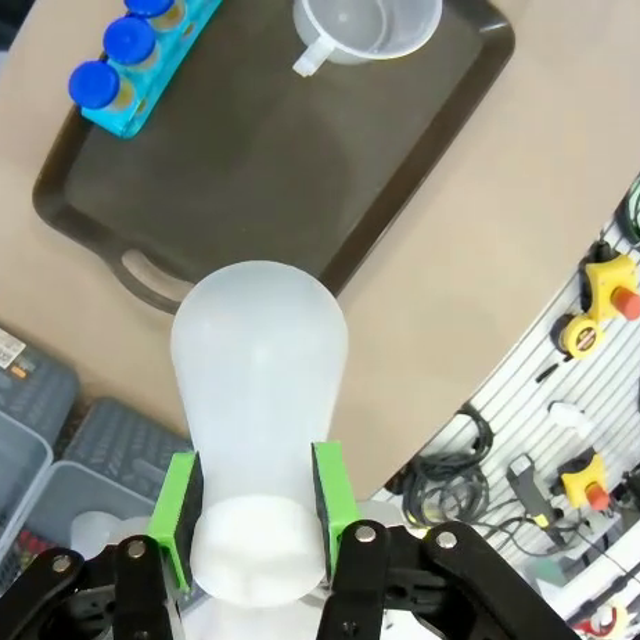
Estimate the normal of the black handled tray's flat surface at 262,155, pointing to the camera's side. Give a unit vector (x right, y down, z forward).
(0.12, 0.42, -0.90)
